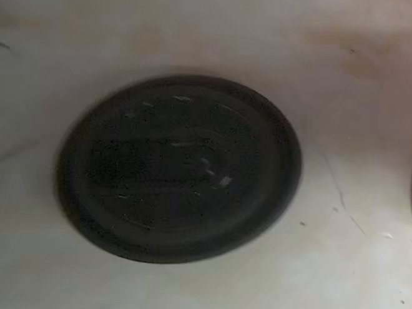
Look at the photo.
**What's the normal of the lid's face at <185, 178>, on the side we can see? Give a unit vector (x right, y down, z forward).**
(-0.12, -0.13, -0.98)

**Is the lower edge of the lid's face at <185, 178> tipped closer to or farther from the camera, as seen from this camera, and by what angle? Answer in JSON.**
{"direction": "closer", "degrees": 5}

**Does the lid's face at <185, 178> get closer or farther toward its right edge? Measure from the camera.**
closer

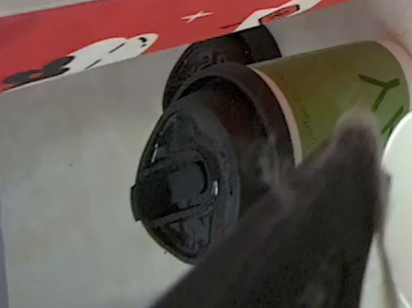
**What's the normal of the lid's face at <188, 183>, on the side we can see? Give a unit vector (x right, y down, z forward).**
(-0.78, 0.24, -0.58)

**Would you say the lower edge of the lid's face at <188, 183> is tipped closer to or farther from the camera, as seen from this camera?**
farther

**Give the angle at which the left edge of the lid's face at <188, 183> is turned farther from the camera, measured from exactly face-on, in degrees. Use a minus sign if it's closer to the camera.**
54

